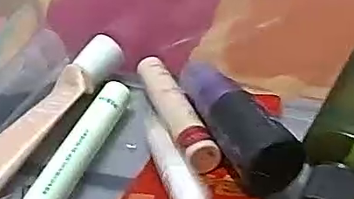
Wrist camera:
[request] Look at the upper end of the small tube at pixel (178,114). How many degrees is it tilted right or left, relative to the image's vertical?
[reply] 32 deg left.
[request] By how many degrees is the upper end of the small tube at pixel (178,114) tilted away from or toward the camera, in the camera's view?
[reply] 53 deg away.
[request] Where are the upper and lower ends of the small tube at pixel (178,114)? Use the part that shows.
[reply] (143,58) and (212,170)
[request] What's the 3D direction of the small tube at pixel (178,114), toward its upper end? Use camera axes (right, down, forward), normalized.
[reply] (-0.32, -0.50, 0.81)
